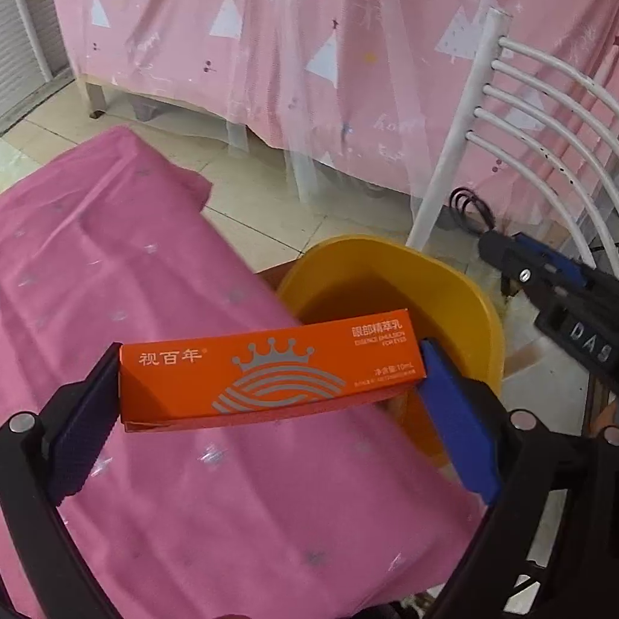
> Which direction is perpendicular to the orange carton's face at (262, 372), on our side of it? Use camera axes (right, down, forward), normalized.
x=0.14, y=-0.38, z=-0.91
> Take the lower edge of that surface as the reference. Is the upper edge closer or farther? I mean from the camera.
Farther
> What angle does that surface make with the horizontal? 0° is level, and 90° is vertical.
5 deg
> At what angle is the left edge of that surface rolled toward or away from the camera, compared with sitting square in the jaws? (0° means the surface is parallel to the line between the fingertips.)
2 deg toward
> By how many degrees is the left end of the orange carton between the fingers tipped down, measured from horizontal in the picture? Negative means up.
9
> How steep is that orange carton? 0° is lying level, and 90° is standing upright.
4 deg
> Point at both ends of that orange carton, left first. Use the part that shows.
(117, 393) and (420, 344)
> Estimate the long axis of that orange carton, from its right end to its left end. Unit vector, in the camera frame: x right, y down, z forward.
x=-0.96, y=0.15, z=-0.22
